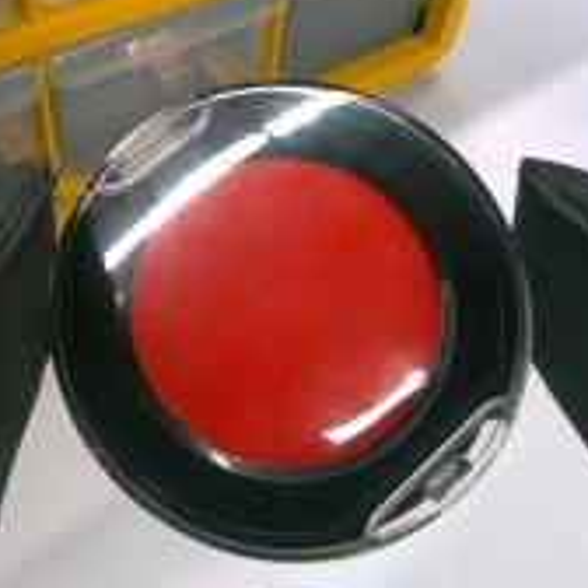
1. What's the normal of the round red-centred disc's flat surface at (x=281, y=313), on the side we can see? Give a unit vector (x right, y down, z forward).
[0.11, -0.17, -0.98]
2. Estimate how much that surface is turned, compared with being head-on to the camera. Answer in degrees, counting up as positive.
8
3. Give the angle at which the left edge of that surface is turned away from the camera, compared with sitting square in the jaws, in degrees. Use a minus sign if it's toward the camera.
0
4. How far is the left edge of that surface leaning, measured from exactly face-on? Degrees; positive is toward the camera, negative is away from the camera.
6
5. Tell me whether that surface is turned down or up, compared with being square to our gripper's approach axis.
up
